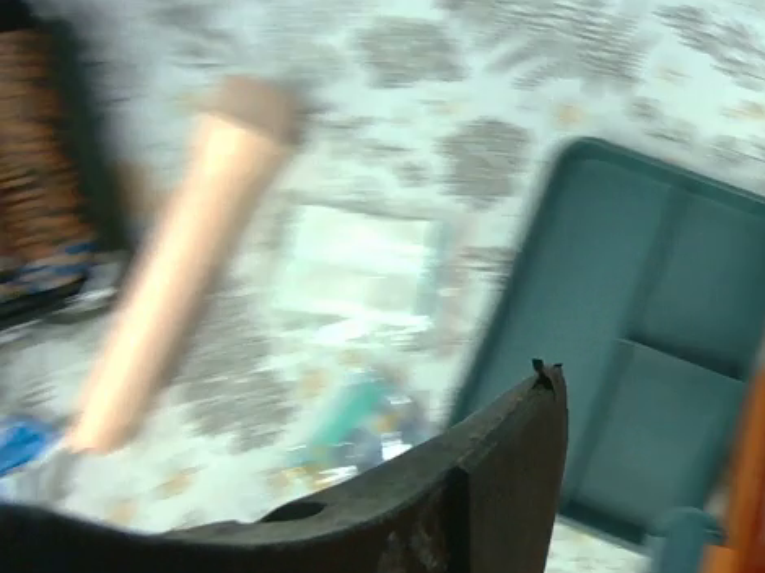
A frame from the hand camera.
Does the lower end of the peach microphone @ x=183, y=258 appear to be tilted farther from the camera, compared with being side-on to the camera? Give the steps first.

Ends: lower x=87, y=452; upper x=269, y=83
Axis, upper to lower (right, down, forward): (-0.39, 0.91, 0.09)
Result: Yep

